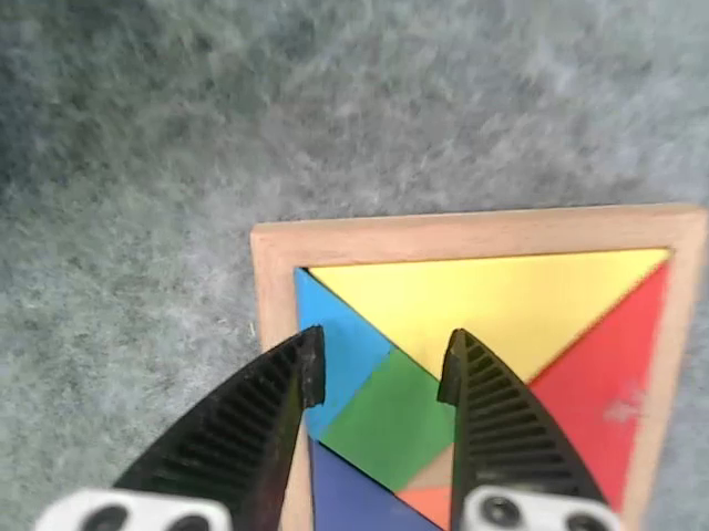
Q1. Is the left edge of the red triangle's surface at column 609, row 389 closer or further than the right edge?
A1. Closer.

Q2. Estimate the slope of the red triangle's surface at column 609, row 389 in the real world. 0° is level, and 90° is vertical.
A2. 3°.

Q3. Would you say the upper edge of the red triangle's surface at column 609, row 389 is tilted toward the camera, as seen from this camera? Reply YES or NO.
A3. YES

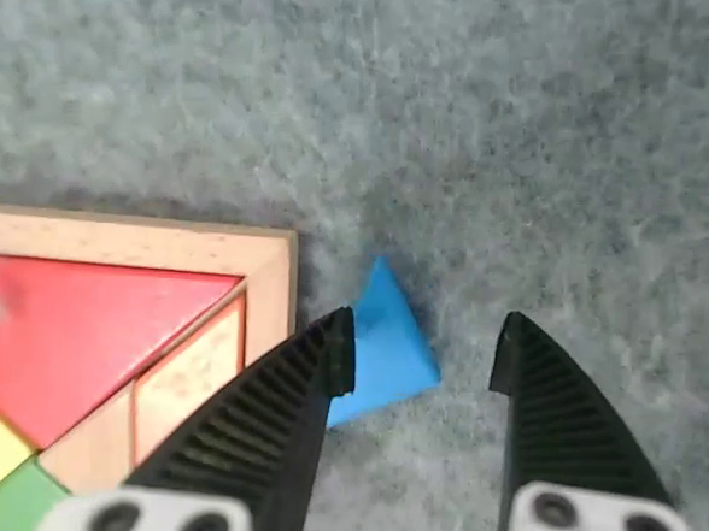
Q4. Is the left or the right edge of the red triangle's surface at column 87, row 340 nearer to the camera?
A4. The right edge.

